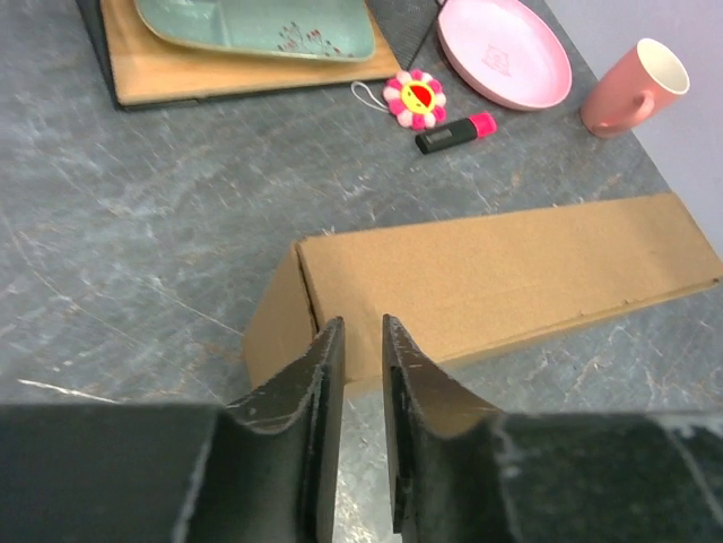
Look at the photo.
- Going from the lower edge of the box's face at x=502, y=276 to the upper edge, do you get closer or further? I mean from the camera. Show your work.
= Normal (right, down, forward): [0.29, -0.45, -0.84]
Result: Further.
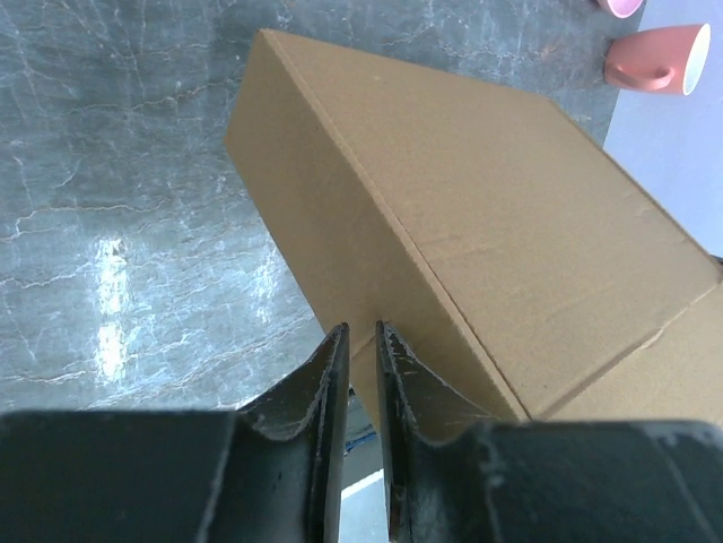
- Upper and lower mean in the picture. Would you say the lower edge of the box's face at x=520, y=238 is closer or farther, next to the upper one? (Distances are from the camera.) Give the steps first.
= Normal (right, down, forward): [0.46, -0.59, -0.67]
Result: Closer.
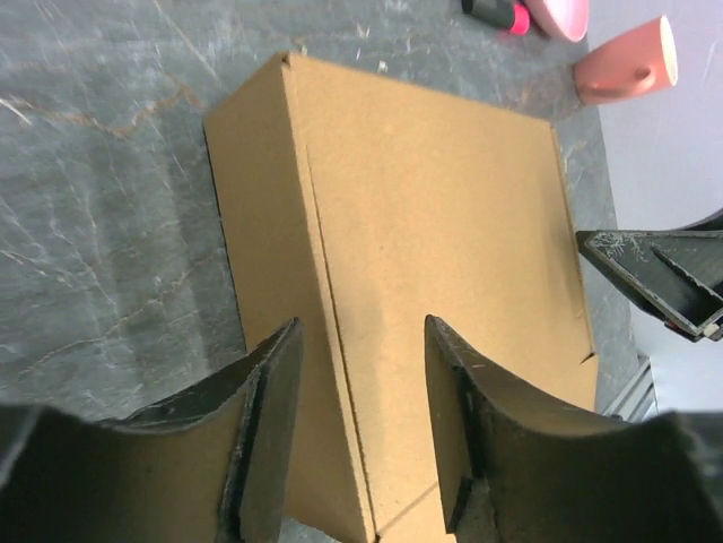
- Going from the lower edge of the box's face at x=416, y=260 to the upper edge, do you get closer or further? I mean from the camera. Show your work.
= Normal (right, down, forward): [0.70, -0.11, -0.71]
Result: Further.
